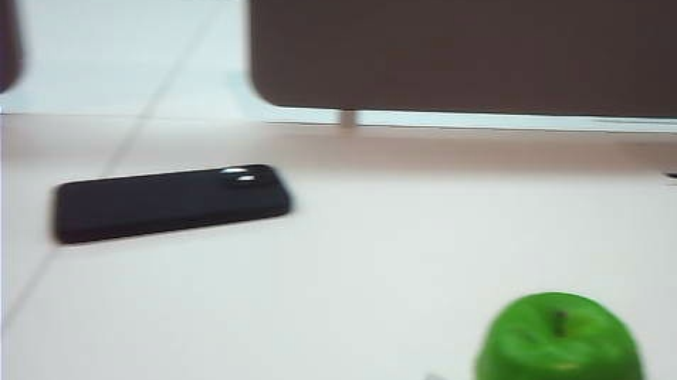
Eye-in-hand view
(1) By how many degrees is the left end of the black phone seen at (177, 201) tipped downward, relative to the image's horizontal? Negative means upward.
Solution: 8
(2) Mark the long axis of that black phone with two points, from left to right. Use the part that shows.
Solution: (52, 218) and (288, 186)
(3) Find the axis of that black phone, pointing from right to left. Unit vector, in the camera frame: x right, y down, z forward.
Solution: (-0.93, 0.14, -0.33)
